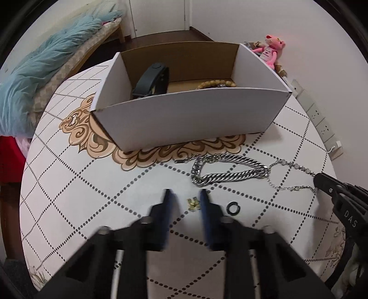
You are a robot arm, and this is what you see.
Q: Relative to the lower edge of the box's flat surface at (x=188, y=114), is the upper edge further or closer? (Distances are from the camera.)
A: closer
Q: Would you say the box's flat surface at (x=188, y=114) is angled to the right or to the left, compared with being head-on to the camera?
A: right
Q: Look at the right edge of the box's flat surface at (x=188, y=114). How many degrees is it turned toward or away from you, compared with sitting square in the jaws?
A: away by 10°
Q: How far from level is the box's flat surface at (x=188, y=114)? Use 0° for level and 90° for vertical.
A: 89°
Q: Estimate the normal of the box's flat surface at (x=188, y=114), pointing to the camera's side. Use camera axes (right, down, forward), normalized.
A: [0.18, 0.88, -0.45]
